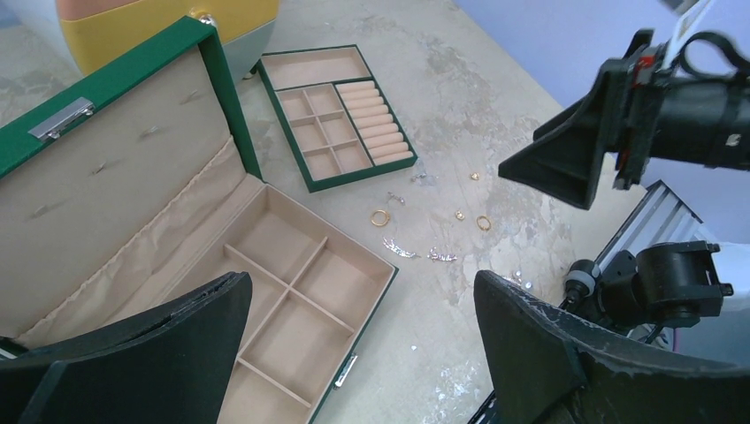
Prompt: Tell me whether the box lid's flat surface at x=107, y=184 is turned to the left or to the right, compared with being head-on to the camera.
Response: To the right.

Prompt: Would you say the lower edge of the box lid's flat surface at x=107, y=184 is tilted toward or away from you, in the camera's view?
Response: Away from me.

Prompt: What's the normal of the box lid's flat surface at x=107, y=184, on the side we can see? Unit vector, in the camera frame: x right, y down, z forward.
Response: x=0.90, y=0.38, z=-0.19

